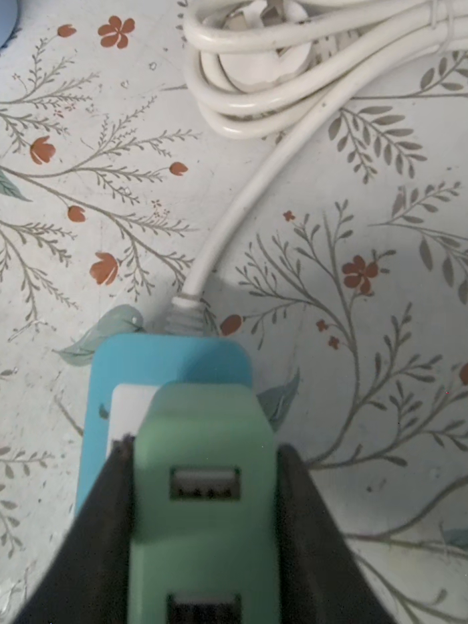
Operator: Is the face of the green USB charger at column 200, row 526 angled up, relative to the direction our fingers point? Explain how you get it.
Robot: Normal (right, down, forward): [0.01, 0.05, -1.00]
Fingers: [-0.06, -0.62, 0.78]
Result: Yes
